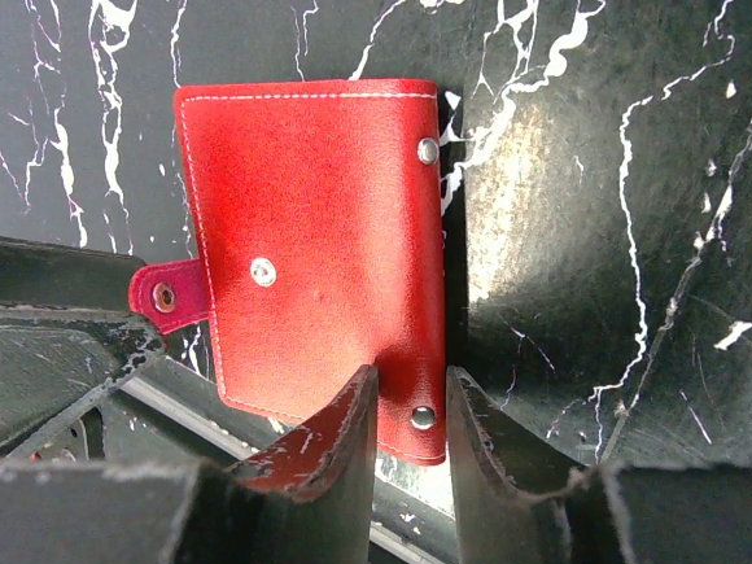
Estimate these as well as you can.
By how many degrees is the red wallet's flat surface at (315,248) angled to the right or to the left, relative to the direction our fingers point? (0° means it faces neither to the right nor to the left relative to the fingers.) 26° left.
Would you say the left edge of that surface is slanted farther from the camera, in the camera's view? Yes.
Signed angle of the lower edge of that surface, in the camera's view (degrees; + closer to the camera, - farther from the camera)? -16
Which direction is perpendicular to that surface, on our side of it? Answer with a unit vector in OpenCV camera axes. (-0.47, 0.27, -0.84)
